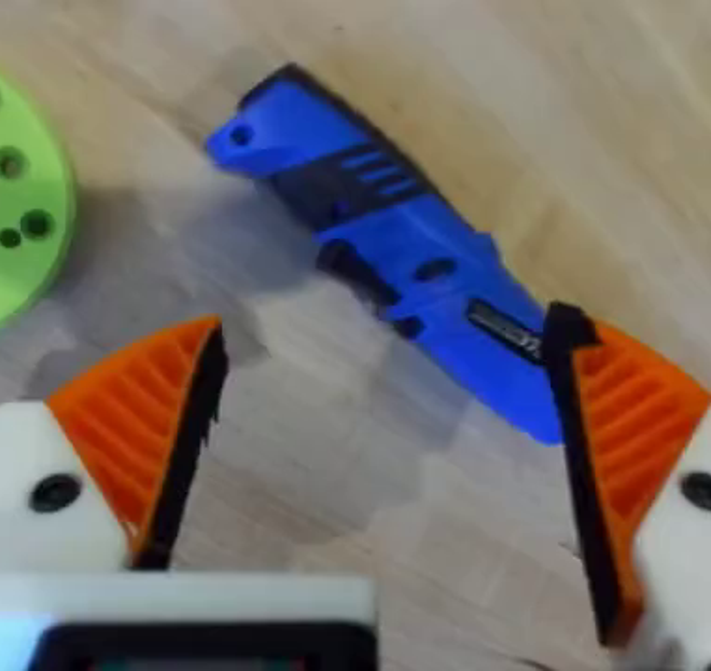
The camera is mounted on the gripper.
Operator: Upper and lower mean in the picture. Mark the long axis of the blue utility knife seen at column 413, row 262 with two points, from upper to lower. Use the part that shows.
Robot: column 255, row 88 and column 569, row 433
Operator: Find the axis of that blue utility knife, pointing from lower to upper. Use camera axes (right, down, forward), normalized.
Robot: (-0.67, -0.68, -0.31)
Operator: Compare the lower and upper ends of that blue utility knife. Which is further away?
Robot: lower
